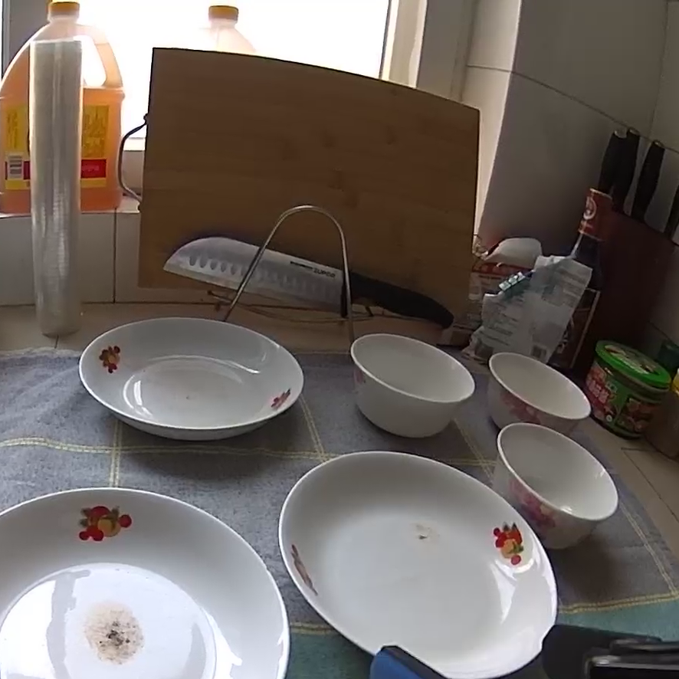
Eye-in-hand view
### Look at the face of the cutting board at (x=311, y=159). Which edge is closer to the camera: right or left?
The left edge

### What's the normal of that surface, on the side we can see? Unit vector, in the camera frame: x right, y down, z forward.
[0.34, 0.13, -0.93]

